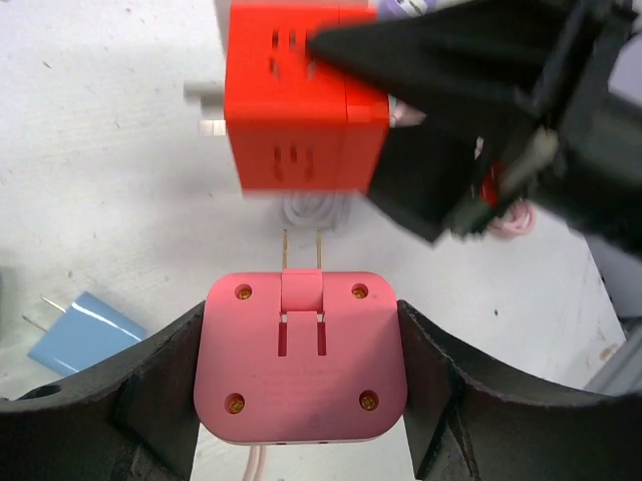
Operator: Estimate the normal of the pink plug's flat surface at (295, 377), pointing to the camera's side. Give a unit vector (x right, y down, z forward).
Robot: [0.03, -0.49, -0.87]
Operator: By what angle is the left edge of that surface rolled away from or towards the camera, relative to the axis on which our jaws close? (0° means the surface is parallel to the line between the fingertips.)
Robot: 2° towards
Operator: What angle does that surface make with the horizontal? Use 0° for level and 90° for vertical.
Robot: 30°
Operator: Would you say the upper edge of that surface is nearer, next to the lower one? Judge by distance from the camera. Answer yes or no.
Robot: no
